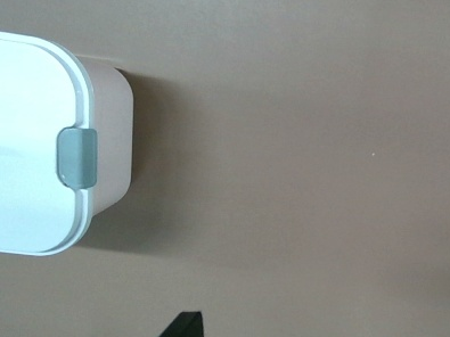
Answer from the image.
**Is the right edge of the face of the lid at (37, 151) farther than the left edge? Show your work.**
Normal (right, down, forward): x=-0.28, y=0.20, z=-0.94
Result: Nope.

